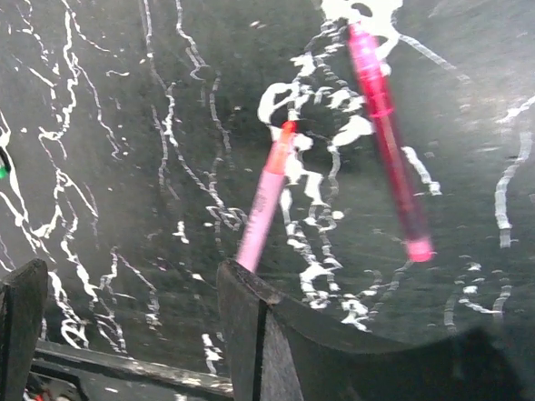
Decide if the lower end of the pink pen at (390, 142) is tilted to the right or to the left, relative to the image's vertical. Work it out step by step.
Ends: lower (423, 261); upper (355, 22)
Result: Right
